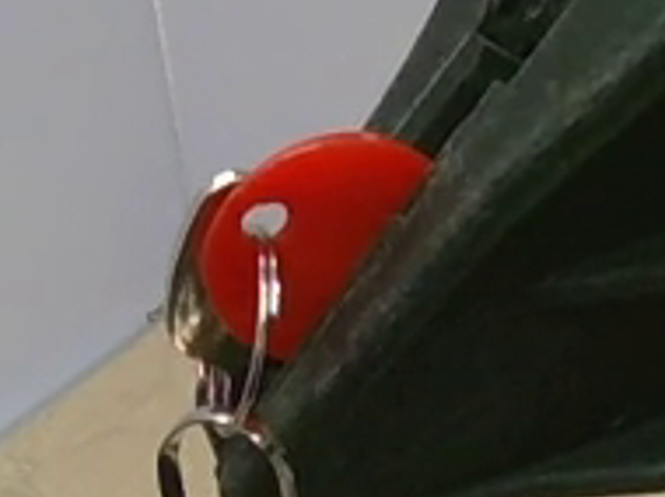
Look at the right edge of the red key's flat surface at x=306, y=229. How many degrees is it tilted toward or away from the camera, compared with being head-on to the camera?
away from the camera by 16°
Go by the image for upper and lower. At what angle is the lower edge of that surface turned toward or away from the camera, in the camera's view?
away from the camera by 31°
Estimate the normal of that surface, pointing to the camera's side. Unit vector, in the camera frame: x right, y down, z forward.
x=0.25, y=0.52, z=-0.82
